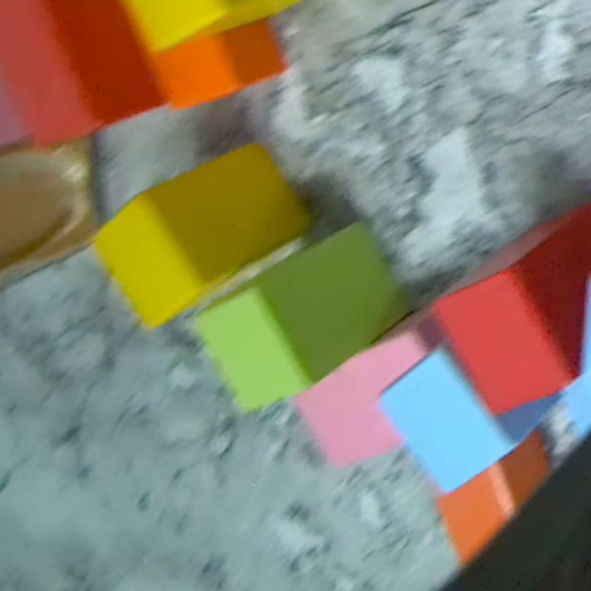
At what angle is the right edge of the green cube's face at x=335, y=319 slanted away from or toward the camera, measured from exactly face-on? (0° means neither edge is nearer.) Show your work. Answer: Normal (right, down, forward): (0.41, -0.12, -0.90)
Result: away from the camera by 26°
